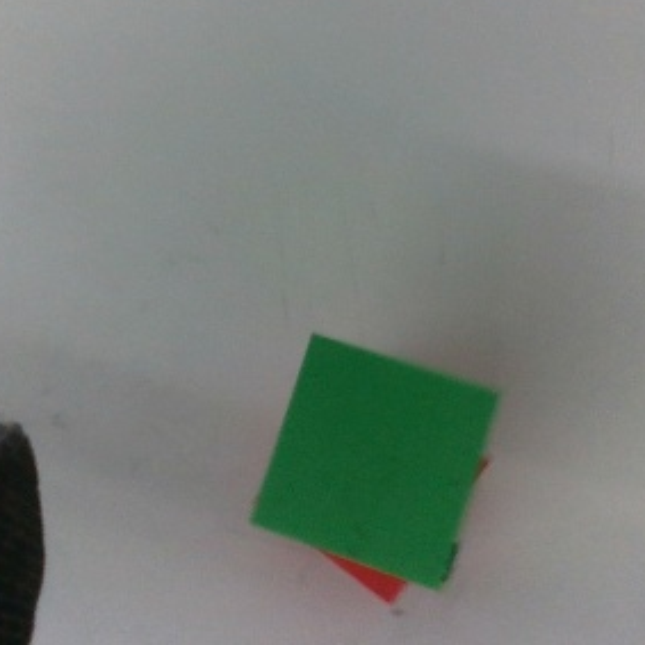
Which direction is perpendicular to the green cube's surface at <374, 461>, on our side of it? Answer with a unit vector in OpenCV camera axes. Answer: (-0.02, -0.17, -0.99)
